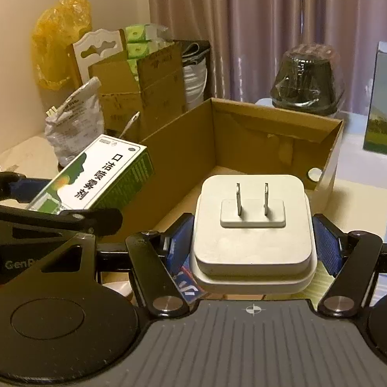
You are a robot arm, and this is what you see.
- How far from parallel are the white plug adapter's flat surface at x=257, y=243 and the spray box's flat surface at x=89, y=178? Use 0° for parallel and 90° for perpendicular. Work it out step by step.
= Normal (right, down, forward): (-0.17, -0.73, -0.66)
Other normal: (-0.16, -0.65, -0.74)
Result: 7°
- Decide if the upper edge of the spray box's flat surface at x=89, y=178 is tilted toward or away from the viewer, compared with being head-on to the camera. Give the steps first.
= Normal (right, down, forward): (-0.16, -0.65, -0.74)
Result: Away from the viewer
